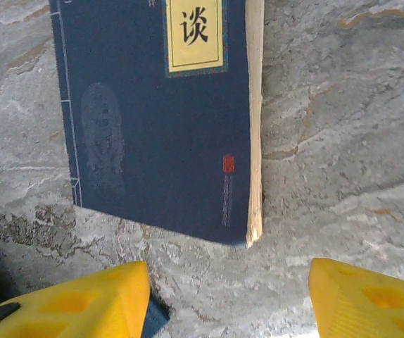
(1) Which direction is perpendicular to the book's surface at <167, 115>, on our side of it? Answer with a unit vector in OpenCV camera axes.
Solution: x=-0.55, y=0.16, z=-0.82
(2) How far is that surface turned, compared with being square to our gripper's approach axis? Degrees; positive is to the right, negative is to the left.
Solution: -29
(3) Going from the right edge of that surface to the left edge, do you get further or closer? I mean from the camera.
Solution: further
